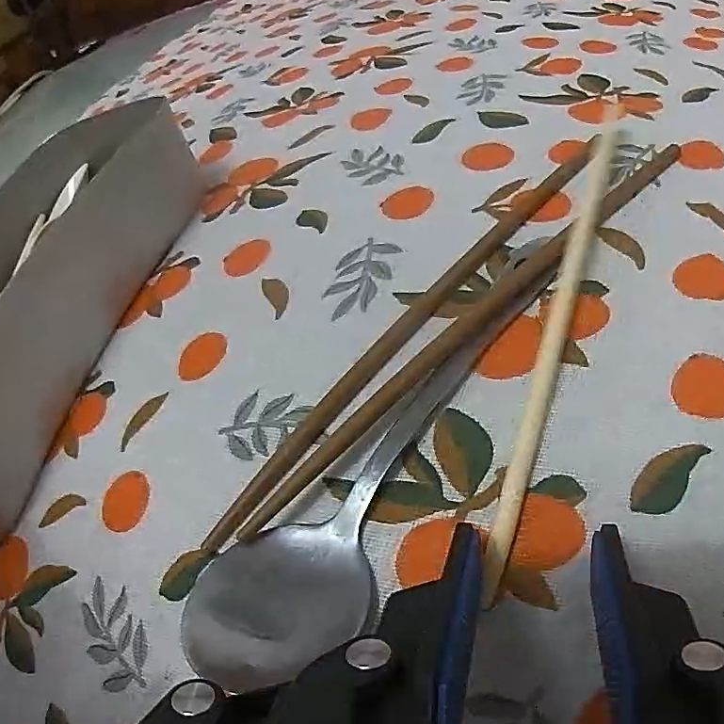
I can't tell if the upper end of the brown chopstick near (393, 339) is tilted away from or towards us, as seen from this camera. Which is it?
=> Away.
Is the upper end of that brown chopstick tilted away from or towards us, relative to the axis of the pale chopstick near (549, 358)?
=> Towards.
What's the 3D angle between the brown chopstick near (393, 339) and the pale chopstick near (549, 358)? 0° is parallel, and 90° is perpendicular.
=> 21°.
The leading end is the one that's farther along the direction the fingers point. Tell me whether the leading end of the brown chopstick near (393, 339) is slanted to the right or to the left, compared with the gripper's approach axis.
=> Right.
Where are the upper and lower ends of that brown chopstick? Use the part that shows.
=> (599, 142) and (205, 552)
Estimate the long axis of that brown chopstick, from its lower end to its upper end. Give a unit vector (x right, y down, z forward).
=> [0.66, -0.69, 0.29]
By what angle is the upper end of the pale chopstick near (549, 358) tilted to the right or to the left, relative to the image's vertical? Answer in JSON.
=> {"direction": "right", "degrees": 15}
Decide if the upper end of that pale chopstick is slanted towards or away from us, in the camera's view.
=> Away.
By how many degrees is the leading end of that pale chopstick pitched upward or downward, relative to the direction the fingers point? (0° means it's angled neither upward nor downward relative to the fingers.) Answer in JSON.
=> {"direction": "up", "degrees": 43}
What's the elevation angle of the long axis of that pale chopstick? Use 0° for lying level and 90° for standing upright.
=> 1°.
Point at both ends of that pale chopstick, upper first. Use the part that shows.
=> (615, 111) and (483, 605)
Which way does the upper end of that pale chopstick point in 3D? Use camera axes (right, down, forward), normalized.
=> [0.37, -0.79, 0.48]
